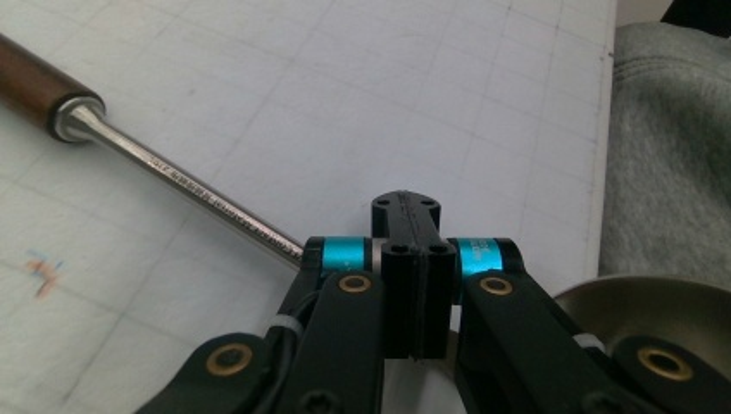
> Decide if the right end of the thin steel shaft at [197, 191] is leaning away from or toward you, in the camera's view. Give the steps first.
Ends: right [304, 257]; left [62, 106]
Axis, left to right (right, down, forward): (0.86, 0.51, -0.09)
Result: Toward me
